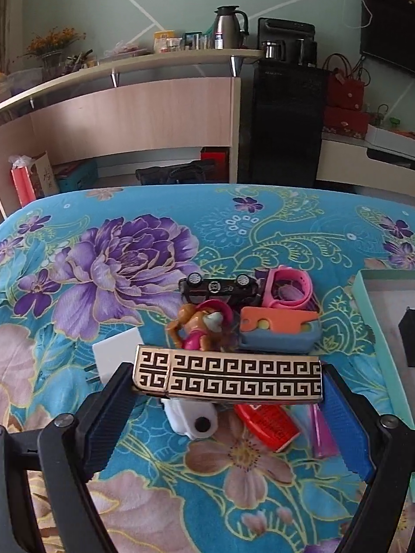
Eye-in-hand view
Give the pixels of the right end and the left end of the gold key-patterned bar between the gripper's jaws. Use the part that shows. (323,382) and (134,366)
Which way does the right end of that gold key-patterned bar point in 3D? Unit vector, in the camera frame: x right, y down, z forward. x=0.99, y=0.08, z=-0.10
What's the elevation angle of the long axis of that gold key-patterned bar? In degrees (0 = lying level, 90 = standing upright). 1°
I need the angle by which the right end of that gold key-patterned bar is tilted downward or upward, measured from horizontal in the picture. 5° down
